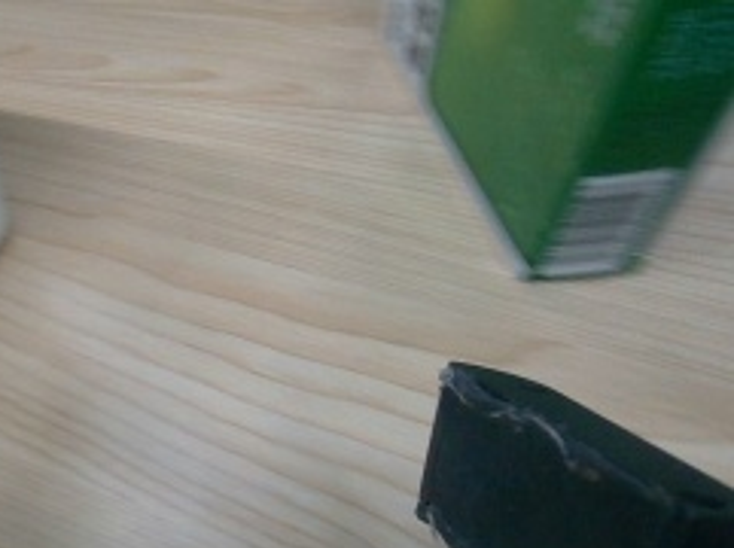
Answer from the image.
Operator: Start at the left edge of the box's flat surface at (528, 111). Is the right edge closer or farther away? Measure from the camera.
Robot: closer
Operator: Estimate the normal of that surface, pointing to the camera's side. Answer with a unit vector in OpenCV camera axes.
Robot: (-0.96, 0.10, -0.27)
